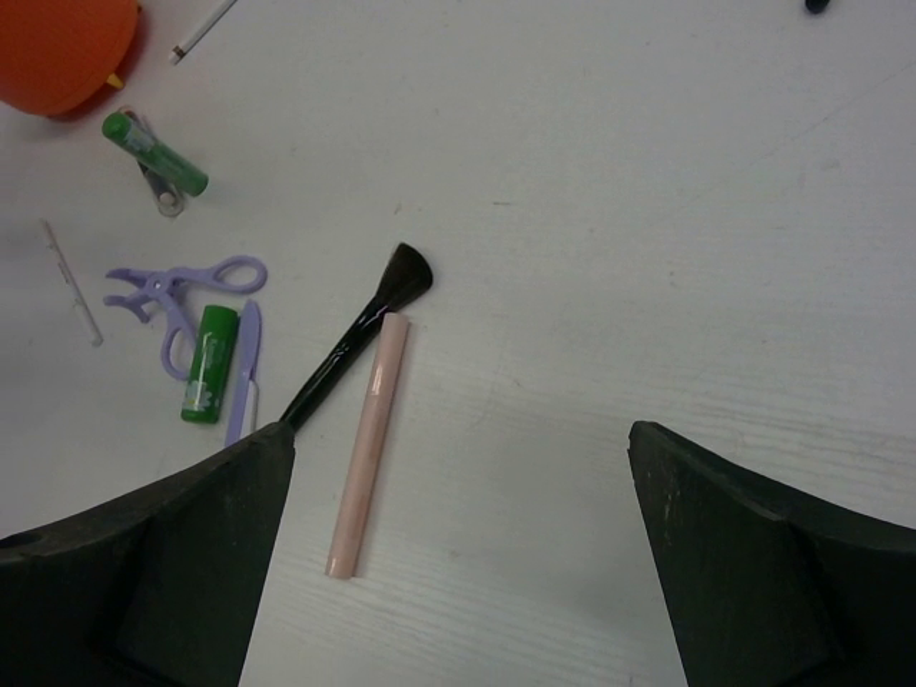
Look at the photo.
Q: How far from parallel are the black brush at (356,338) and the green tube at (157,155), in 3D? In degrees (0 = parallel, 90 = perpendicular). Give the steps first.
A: Ends: upper (422,255); lower (287,425)
Axis, lower to upper (right, down, forward): x=0.62, y=-0.78, z=-0.01
Other ends: right (203,190); left (106,118)
Other axis, left to right: x=0.36, y=0.32, z=0.88
Result: 88 degrees.
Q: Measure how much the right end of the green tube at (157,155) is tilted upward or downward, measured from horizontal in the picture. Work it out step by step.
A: Ends: right (203,190); left (106,118)
Result: Downward by 36 degrees.
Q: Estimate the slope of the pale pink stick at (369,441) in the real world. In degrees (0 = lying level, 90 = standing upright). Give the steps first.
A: Ends: lower (339,578); upper (397,313)
Axis, upper to lower (right, down, forward): x=-0.18, y=0.95, z=-0.24
Up: x=-0.37, y=-0.31, z=-0.88
Result: 1 degree.
